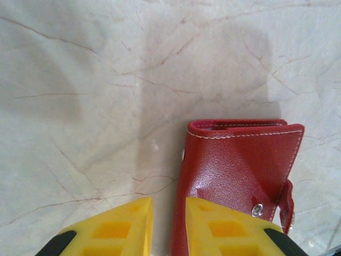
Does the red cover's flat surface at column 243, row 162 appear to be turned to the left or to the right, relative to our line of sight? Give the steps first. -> Normal (right, down, forward): x=0.35, y=0.37, z=-0.86
Result: right
